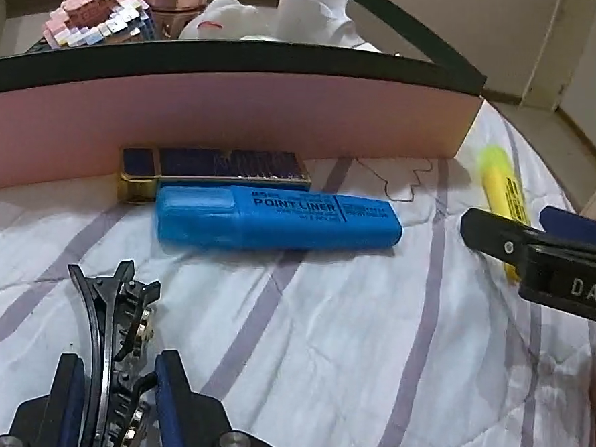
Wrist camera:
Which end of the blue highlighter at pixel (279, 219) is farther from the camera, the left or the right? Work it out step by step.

Ends: left (155, 214); right (402, 227)
Axis, right to left (right, down, forward): x=-0.91, y=-0.04, z=-0.41
Result: the right end

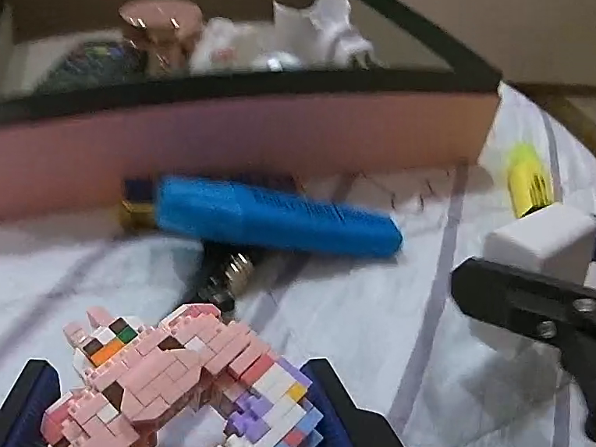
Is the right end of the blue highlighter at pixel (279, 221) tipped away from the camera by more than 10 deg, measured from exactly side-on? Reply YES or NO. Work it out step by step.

Ends: right (402, 242); left (155, 201)
Axis, left to right (right, down, forward): x=0.91, y=0.15, z=0.39
Result: YES

